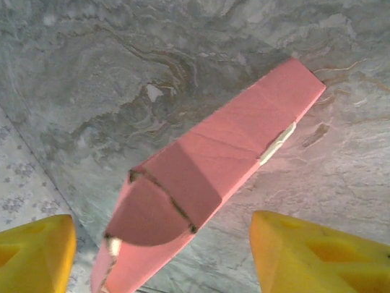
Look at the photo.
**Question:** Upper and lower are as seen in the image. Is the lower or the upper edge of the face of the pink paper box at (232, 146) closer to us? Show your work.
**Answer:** Normal (right, down, forward): (0.33, -0.52, -0.79)
Result: the lower edge

